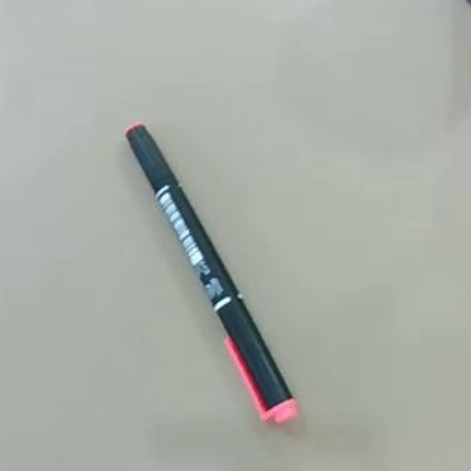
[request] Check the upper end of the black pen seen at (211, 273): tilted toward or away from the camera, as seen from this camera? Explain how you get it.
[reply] Ends: upper (133, 125); lower (284, 422)
Axis, lower to upper (right, down, forward): [-0.44, -0.84, 0.34]
Result: Away from the camera
